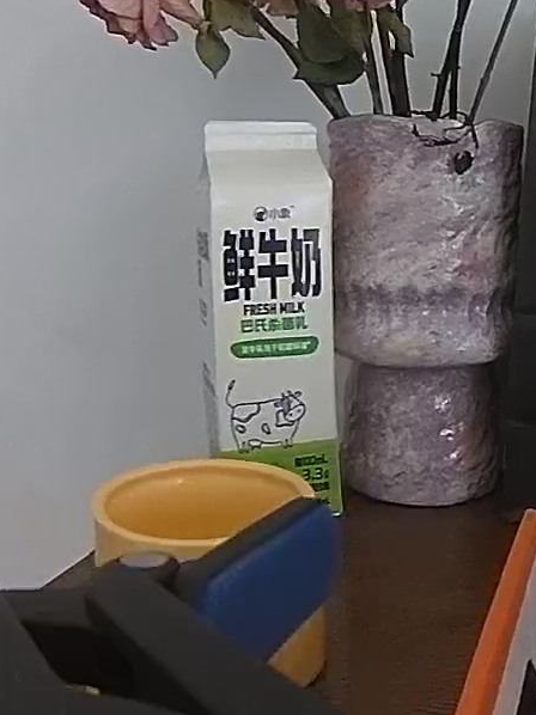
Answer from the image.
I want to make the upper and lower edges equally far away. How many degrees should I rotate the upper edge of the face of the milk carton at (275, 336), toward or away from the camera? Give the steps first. Normal (right, down, forward): [0.19, 0.18, -0.96]
Result: Turn it 9 degrees away from the camera.
